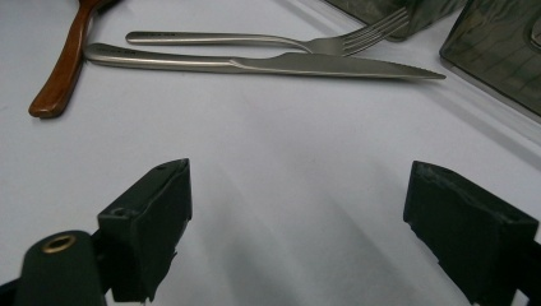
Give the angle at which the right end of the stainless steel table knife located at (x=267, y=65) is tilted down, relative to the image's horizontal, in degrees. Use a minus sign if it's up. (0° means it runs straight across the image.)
2

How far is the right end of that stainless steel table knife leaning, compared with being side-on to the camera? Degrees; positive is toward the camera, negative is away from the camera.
9

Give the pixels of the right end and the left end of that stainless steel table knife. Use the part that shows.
(x=445, y=71) and (x=86, y=59)

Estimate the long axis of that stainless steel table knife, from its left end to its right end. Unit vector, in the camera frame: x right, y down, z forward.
x=0.99, y=0.06, z=-0.09

